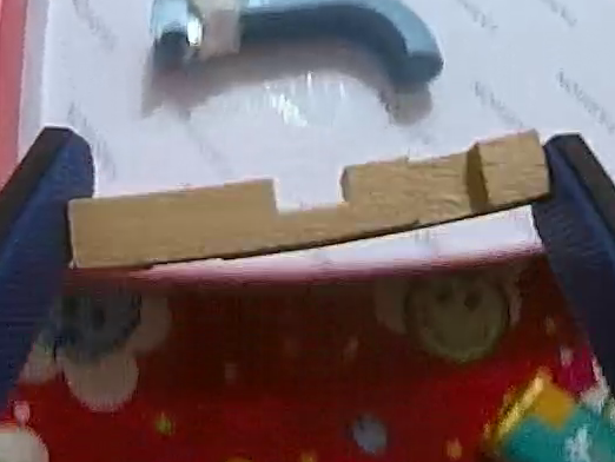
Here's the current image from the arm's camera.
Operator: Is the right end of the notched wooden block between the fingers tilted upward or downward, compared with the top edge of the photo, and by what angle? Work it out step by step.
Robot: Ends: right column 549, row 166; left column 69, row 243
Result: up by 9 deg
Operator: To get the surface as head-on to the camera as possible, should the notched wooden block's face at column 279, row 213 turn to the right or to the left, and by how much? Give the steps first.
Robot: Normal (right, down, forward): [0.00, -0.16, -0.99]
Result: turn it right by 2 deg
